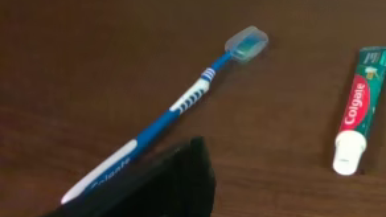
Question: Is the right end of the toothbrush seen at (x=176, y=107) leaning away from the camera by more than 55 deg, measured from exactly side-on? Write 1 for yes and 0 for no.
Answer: 0

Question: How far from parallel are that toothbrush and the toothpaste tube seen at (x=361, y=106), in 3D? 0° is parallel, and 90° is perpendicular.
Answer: 11 deg

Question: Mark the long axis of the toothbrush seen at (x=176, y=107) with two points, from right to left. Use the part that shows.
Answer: (x=260, y=28) and (x=68, y=208)

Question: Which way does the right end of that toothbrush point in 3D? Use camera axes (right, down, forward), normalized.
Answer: x=0.58, y=-0.63, z=0.51

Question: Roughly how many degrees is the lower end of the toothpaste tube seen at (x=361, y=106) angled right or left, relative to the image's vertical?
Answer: Left by 16 deg

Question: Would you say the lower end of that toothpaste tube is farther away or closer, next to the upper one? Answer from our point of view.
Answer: Closer

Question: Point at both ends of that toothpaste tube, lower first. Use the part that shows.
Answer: (x=341, y=174) and (x=379, y=43)

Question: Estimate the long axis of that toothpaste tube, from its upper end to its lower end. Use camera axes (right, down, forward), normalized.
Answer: x=-0.45, y=0.63, z=-0.63

